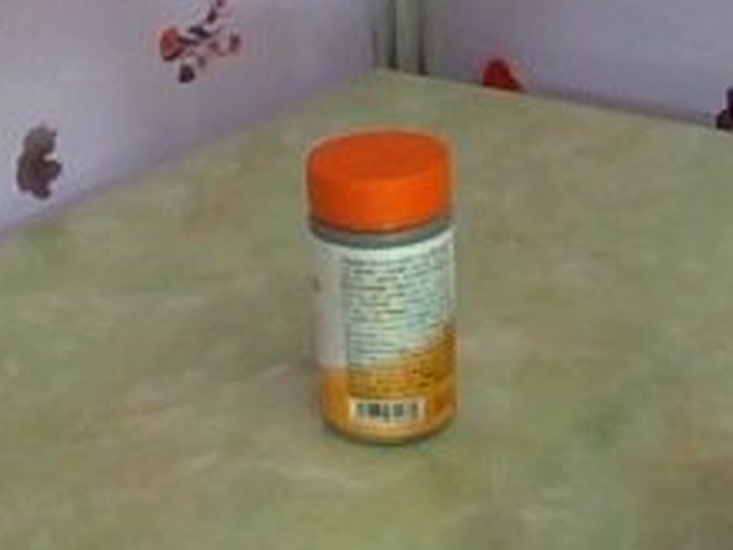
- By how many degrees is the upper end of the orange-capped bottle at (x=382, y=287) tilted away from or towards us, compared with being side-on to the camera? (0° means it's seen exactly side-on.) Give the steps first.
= Ends: upper (x=376, y=131); lower (x=389, y=442)
Axis, lower to upper (right, down, forward): (-0.05, -0.91, -0.41)
Result: 25 degrees towards.
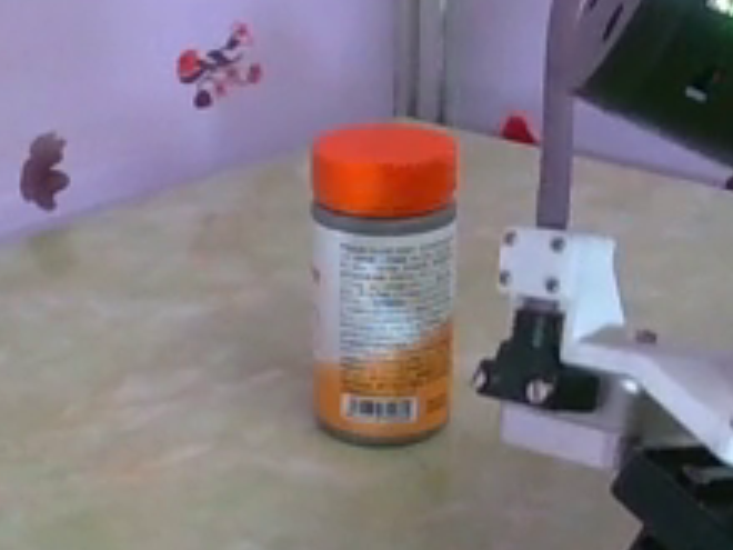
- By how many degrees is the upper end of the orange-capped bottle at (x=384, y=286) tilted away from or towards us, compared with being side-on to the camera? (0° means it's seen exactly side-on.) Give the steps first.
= Ends: upper (x=390, y=123); lower (x=377, y=444)
Axis, lower to upper (right, down, forward): (0.03, -0.94, -0.34)
Result: 20 degrees towards.
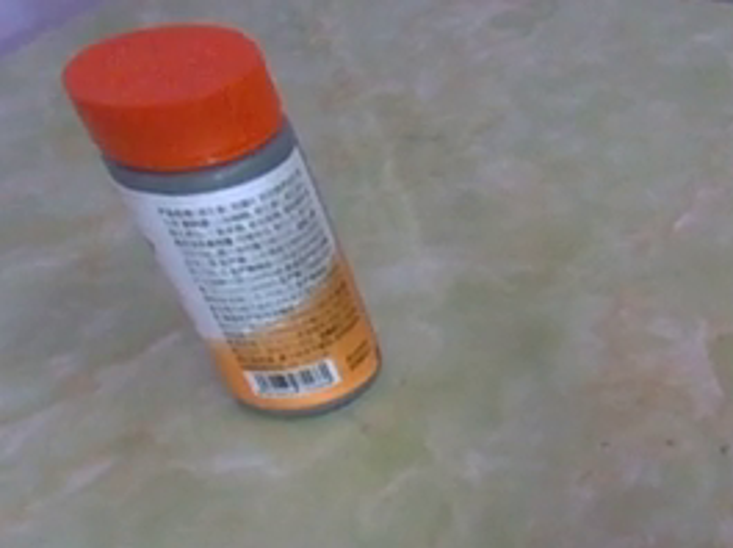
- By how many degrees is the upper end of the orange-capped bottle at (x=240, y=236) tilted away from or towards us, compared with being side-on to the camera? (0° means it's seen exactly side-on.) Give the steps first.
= Ends: upper (x=142, y=29); lower (x=321, y=411)
Axis, lower to upper (right, down, forward): (-0.26, -0.84, -0.47)
Result: 26 degrees towards.
